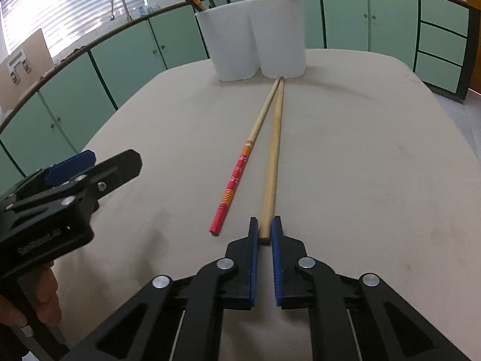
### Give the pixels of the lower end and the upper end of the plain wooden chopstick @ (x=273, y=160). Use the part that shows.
(x=263, y=244) and (x=281, y=77)

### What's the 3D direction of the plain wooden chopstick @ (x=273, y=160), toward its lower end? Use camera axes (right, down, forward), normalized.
(-0.18, 0.78, -0.60)

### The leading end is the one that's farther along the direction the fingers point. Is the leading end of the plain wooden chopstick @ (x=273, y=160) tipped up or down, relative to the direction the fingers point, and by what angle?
up by 34°

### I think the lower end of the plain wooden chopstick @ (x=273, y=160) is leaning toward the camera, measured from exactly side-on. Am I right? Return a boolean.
true

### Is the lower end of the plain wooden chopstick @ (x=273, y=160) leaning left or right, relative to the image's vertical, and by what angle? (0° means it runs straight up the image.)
left by 6°

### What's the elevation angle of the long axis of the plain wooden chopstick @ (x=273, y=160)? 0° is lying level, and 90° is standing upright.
1°

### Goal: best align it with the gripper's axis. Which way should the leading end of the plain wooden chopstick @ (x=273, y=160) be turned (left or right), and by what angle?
turn it left by 7°

